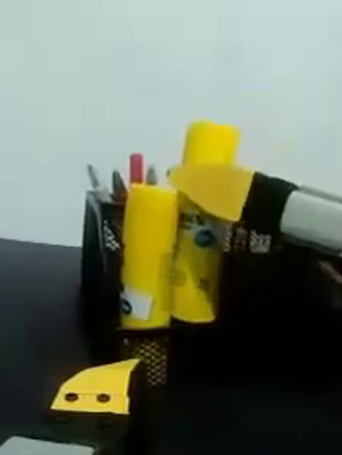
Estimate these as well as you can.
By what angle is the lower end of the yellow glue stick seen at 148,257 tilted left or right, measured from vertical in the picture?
4° left

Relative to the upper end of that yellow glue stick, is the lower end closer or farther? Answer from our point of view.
farther

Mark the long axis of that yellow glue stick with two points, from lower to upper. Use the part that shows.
146,330 and 155,185

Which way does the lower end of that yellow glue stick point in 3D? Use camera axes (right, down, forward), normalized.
[-0.10, 0.99, 0.12]

